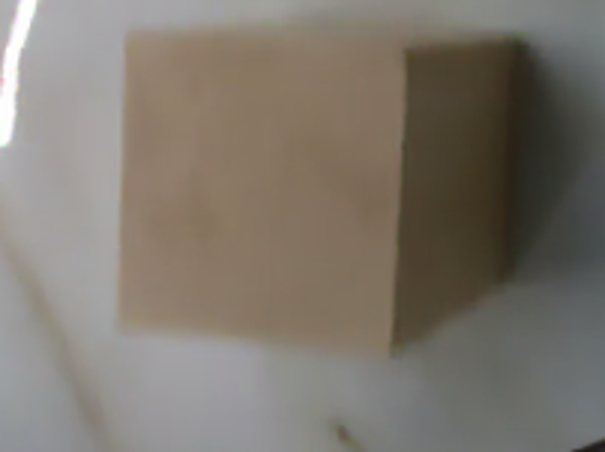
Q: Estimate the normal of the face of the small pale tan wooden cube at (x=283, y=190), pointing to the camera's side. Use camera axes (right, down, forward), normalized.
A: [-0.45, 0.16, -0.88]
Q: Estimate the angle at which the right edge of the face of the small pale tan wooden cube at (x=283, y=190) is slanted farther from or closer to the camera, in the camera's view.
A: 28 deg closer.
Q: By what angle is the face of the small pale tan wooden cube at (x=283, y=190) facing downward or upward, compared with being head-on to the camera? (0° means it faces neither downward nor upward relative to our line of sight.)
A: 9 deg down.
